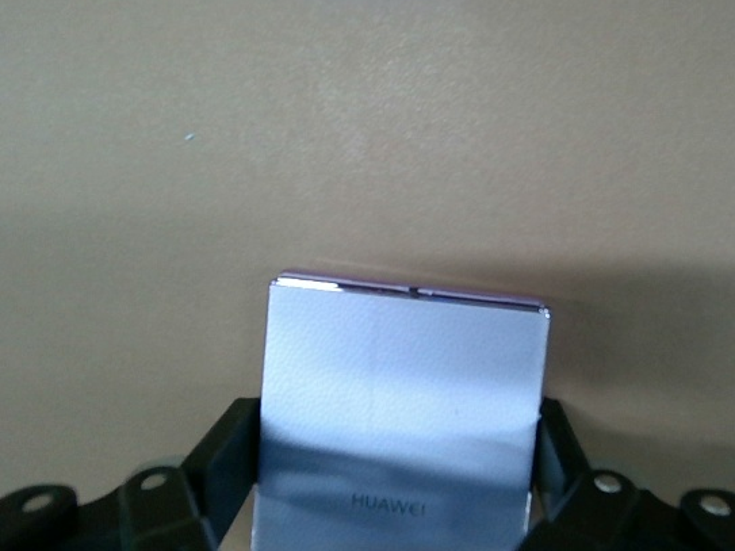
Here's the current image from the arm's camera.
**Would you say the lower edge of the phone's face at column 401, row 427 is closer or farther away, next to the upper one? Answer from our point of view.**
farther away

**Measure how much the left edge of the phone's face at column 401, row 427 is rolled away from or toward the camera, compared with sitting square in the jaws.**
4 degrees away from the camera

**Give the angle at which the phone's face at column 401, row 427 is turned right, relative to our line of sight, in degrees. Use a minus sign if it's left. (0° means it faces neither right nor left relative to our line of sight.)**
-7

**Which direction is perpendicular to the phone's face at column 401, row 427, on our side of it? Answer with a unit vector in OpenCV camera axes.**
x=-0.19, y=0.08, z=-0.98

